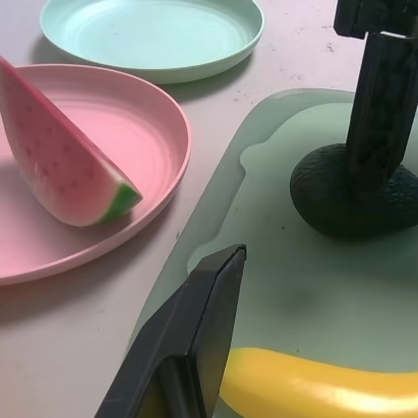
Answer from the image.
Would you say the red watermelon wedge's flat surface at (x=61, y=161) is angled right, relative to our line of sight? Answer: no
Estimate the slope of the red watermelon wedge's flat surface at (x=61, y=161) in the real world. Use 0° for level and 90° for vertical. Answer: 61°
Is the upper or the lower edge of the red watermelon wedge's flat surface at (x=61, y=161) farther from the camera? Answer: lower
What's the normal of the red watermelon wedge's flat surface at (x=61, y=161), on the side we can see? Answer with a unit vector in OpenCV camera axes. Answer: (-0.62, 0.20, -0.76)
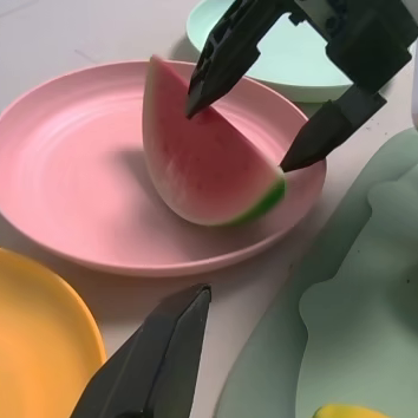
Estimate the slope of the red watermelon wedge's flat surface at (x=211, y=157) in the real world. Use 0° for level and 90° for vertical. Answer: 54°
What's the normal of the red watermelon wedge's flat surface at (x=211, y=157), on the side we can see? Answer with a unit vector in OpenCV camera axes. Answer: (-0.59, 0.01, -0.80)
